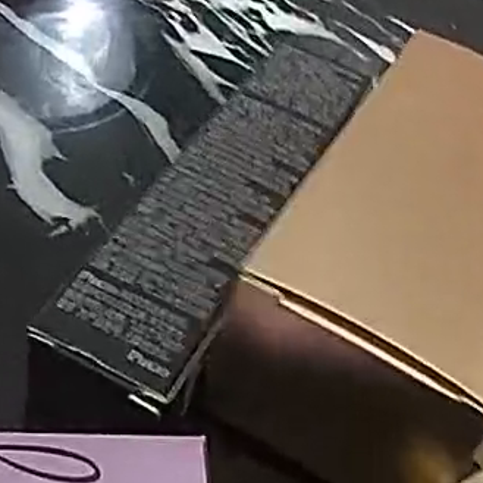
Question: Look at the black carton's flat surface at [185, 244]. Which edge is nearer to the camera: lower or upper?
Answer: the lower edge

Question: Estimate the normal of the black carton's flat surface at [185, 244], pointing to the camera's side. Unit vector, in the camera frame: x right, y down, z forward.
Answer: [0.20, -0.72, -0.66]

